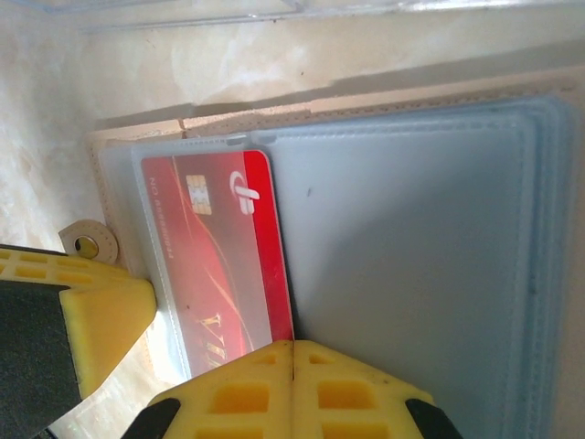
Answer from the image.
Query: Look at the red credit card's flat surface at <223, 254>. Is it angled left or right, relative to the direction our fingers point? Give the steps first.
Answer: Normal (right, down, forward): (-0.62, 0.25, -0.75)
Fingers: (0.00, -0.43, 0.91)
Result: left
